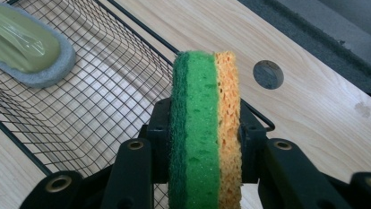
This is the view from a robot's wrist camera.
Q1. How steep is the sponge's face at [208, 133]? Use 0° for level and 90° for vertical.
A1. 3°.

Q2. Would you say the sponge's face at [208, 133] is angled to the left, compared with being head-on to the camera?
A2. Nope.

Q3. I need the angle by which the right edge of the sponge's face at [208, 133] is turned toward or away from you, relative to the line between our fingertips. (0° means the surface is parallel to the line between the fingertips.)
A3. Away from me by 5°.

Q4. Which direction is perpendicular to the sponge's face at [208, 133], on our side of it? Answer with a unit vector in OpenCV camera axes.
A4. [0.11, -0.25, -0.96]

